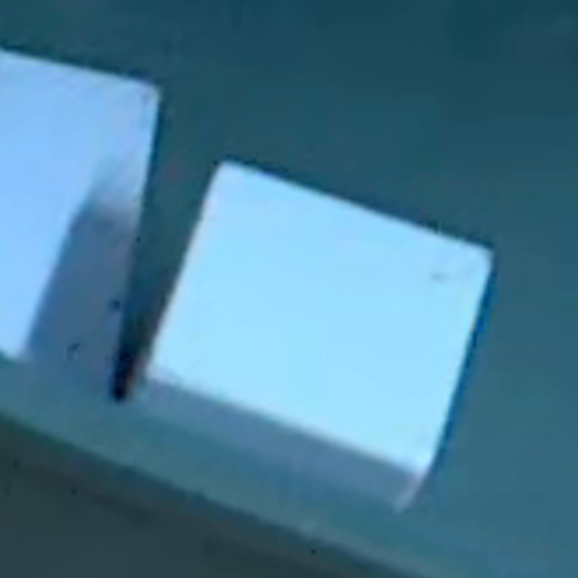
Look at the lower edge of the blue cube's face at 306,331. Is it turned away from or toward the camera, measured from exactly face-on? Toward.
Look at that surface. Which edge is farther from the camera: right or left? Right.
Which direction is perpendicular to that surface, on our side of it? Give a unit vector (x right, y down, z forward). x=0.32, y=-0.59, z=-0.74
